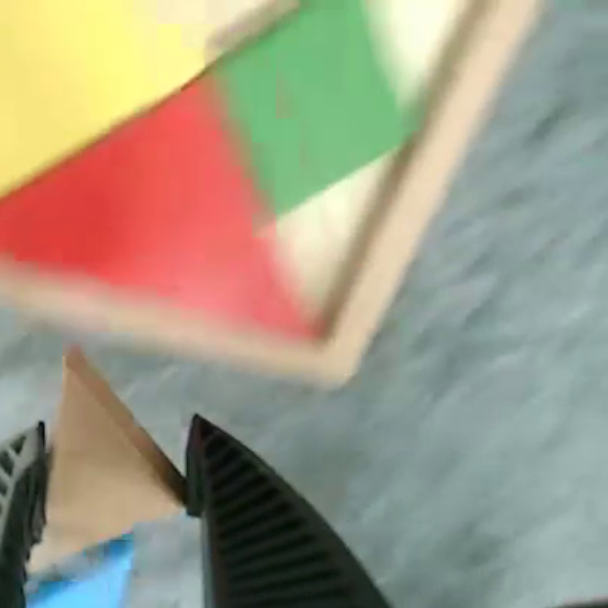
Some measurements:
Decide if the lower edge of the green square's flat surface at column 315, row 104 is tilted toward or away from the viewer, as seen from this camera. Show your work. Normal (right, down, forward): (0.28, 0.39, -0.88)
Result: away
